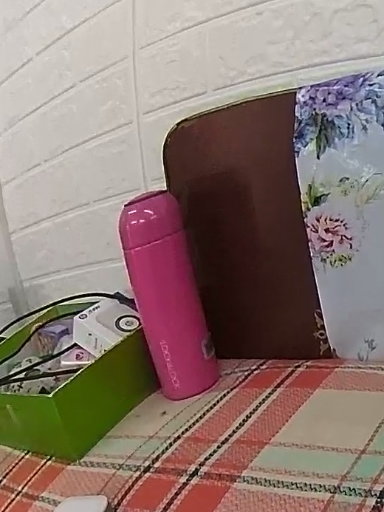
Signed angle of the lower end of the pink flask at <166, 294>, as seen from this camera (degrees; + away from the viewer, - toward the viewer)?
11
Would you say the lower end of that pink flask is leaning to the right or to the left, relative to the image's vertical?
right
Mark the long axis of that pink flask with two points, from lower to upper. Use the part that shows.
<192, 396> and <148, 192>
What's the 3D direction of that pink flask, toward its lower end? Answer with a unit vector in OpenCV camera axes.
(0.23, 0.96, 0.14)
